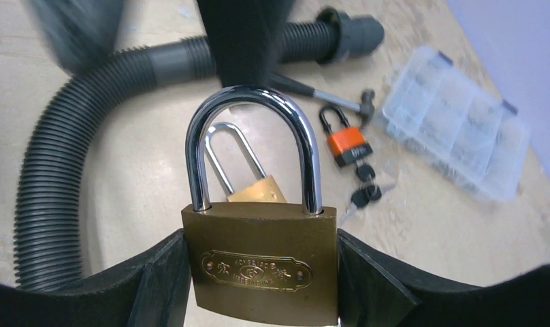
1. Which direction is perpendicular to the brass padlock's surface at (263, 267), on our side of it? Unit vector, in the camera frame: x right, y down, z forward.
(-0.20, 0.19, -0.96)
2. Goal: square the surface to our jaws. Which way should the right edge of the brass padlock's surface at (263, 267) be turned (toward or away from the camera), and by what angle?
turn it away from the camera by 14 deg
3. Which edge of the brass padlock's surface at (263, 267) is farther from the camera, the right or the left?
the left edge
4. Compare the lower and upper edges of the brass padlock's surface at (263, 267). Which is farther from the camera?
the lower edge
